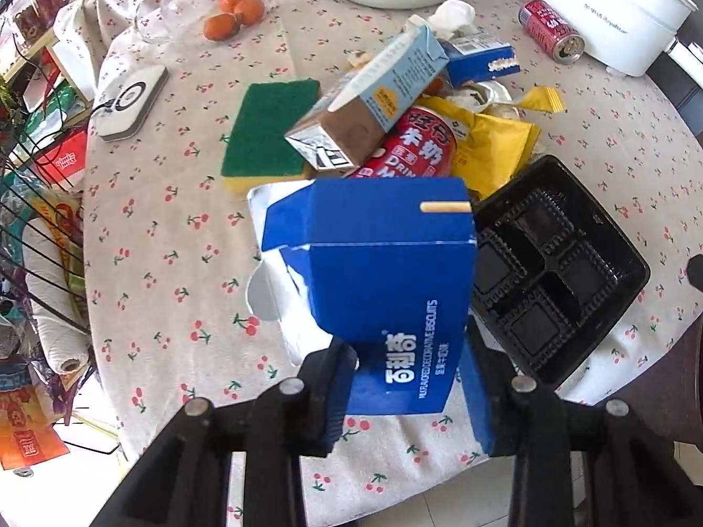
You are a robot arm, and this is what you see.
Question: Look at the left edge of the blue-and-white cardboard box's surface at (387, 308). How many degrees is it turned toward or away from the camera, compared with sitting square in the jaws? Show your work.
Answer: Normal (right, down, forward): [-0.09, 0.53, -0.84]
Line between the fingertips: [0.99, 0.01, -0.15]
Result: 3 degrees toward the camera

